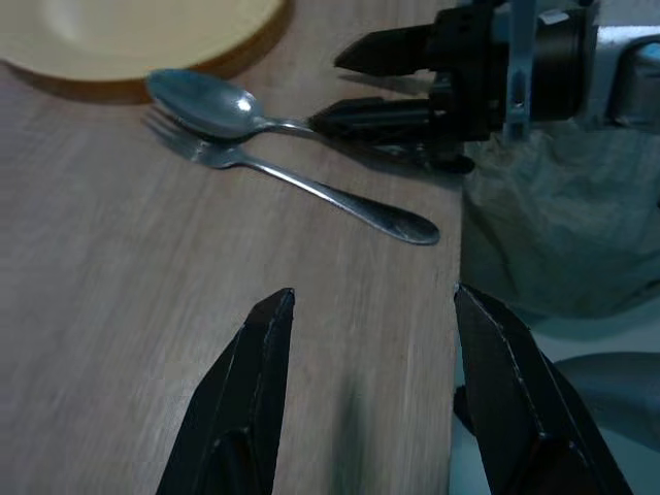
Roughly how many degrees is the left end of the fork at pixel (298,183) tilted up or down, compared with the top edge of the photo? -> 20 deg up
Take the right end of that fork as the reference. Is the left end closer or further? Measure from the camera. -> Further
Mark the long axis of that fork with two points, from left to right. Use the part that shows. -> (144,125) and (440,236)
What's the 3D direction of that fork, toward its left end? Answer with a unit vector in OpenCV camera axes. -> x=-0.92, y=-0.36, z=0.15
